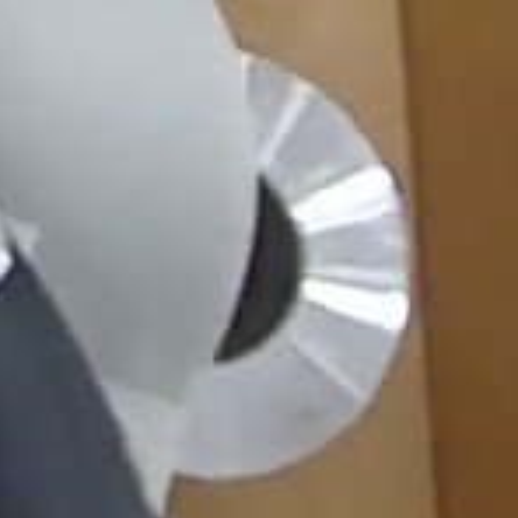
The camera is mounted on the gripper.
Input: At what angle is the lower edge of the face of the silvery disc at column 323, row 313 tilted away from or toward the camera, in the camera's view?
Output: Away by 5 degrees.
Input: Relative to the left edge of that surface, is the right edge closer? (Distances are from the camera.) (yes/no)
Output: No.
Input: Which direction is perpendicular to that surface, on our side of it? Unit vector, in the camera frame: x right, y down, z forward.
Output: (0.47, 0.06, -0.88)
